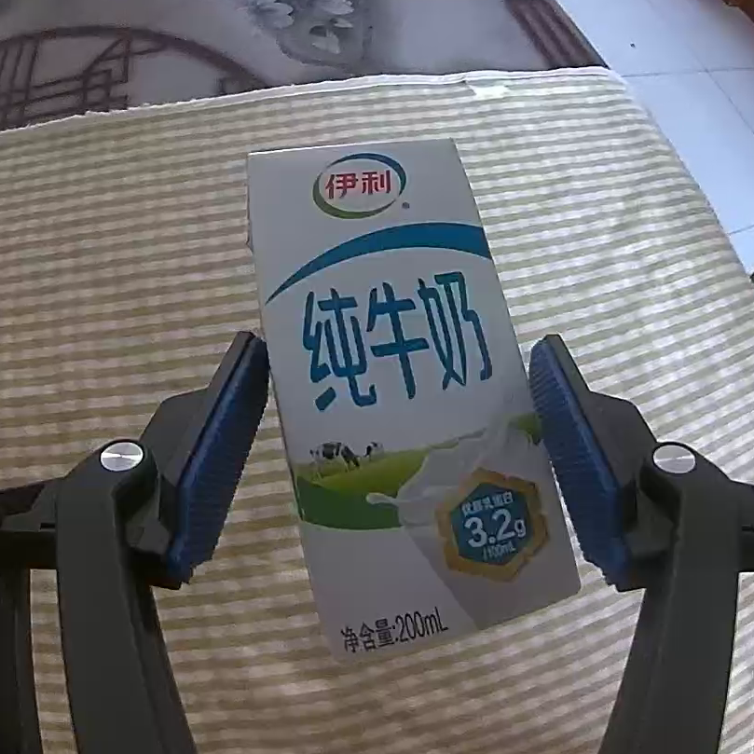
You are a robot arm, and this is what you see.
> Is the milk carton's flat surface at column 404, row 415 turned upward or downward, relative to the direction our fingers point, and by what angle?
Up by 43 deg
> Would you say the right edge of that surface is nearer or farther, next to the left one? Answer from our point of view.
Farther
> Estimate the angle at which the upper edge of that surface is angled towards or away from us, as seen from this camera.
Away by 7 deg
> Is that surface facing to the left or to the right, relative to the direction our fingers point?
Right
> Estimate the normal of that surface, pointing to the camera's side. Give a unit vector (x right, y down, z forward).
[0.13, -0.18, -0.98]
